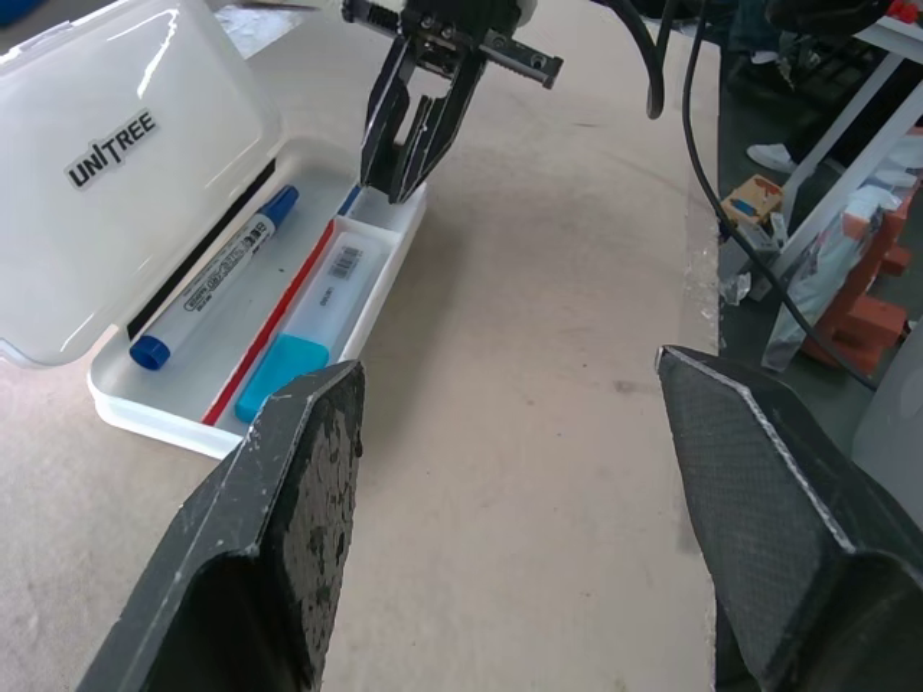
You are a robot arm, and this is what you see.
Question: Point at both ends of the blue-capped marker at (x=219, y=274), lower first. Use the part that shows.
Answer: (x=140, y=364) and (x=295, y=188)

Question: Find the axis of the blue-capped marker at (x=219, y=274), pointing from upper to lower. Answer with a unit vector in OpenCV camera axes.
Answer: x=-0.23, y=0.68, z=-0.69

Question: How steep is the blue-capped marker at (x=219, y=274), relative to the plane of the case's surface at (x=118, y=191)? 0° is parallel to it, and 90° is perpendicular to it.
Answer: 3 degrees

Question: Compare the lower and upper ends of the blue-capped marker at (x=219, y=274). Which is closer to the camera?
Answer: The lower end

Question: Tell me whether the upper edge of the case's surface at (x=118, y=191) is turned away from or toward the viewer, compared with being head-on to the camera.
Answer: Away from the viewer

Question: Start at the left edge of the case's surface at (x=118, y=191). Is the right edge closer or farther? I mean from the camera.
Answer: Farther

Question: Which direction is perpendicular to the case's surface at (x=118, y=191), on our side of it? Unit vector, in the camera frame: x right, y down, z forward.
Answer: x=0.85, y=-0.26, z=-0.45

